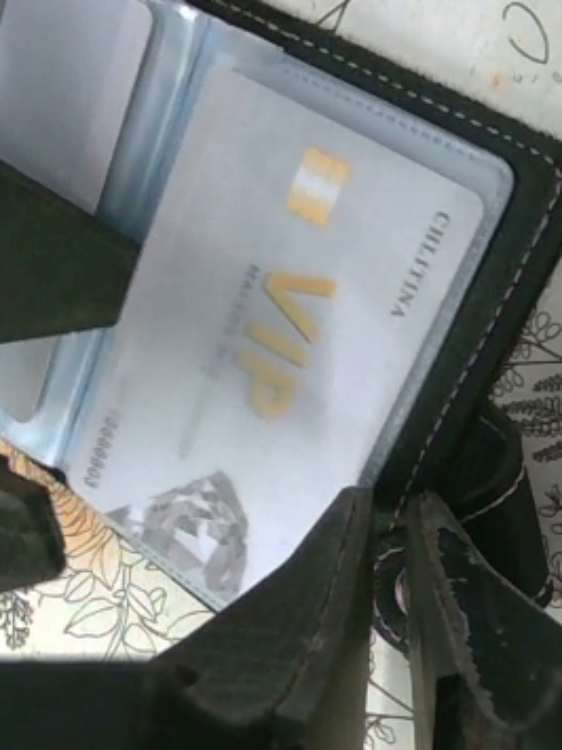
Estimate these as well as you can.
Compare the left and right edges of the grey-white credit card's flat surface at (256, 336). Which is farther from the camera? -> Left
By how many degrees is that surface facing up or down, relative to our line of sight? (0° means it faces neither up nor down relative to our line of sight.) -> 4 degrees down
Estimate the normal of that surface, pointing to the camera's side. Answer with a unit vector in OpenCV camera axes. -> (-0.53, 0.09, -0.84)
